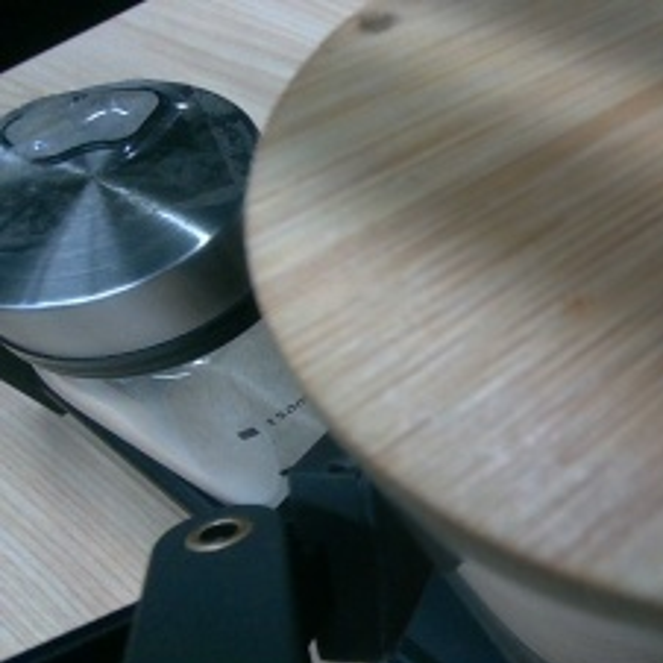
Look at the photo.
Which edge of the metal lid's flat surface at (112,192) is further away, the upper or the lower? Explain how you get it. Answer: Normal (right, down, forward): [-0.26, -0.50, -0.83]
Result: upper
